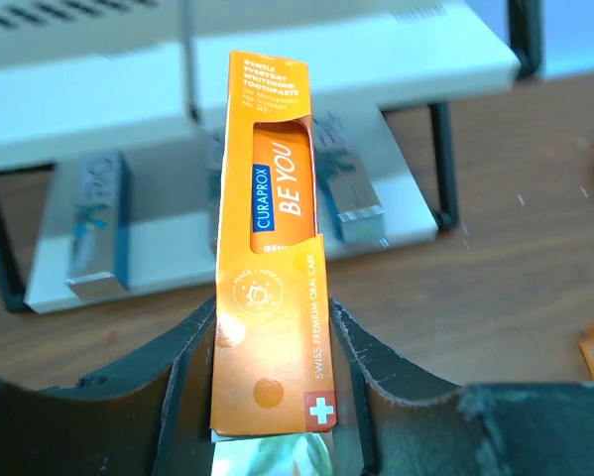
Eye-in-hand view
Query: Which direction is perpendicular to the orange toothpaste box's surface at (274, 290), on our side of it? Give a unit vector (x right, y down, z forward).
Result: x=0.13, y=-0.43, z=-0.89
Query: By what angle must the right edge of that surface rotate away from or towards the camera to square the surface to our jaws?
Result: turn it towards the camera by 7 deg
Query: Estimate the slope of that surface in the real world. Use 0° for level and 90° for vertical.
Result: 12 deg
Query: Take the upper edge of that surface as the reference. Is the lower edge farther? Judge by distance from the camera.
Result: no
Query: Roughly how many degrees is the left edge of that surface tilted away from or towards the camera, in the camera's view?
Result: towards the camera by 4 deg
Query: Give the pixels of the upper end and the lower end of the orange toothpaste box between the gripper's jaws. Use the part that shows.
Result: (266, 52) and (276, 434)
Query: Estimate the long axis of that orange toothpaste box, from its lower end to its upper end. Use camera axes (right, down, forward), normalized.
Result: x=-0.05, y=-0.89, z=0.45
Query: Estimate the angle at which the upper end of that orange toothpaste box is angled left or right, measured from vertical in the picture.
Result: left by 1 deg
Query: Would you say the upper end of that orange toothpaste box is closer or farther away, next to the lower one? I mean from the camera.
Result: farther away
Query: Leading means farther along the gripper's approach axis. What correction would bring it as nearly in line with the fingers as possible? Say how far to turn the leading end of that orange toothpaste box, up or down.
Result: turn it down by 16 deg
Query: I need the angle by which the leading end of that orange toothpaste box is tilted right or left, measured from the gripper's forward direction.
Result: left by 3 deg
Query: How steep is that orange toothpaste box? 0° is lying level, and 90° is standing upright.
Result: 7 deg
